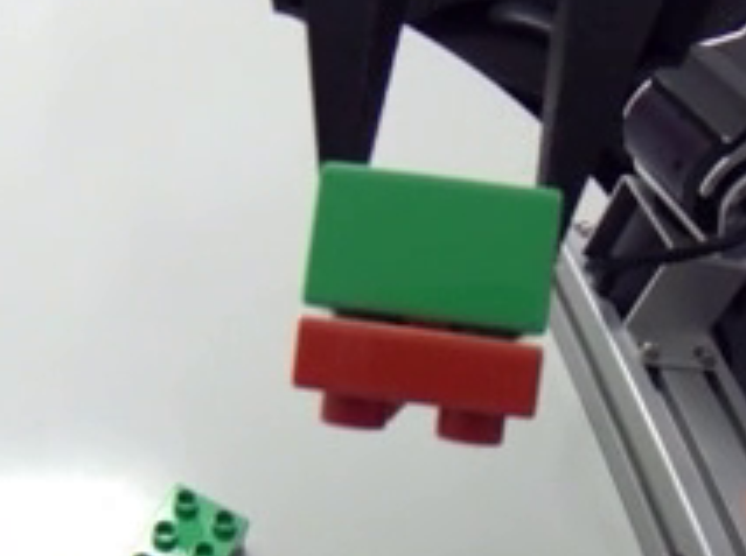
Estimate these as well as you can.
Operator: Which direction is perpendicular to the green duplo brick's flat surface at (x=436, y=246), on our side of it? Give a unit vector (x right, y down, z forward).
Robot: x=-0.12, y=-0.07, z=-0.99
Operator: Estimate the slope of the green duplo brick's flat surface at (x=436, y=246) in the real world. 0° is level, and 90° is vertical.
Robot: 52 degrees
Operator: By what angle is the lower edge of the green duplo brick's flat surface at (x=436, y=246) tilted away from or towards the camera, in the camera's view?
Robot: towards by 6 degrees
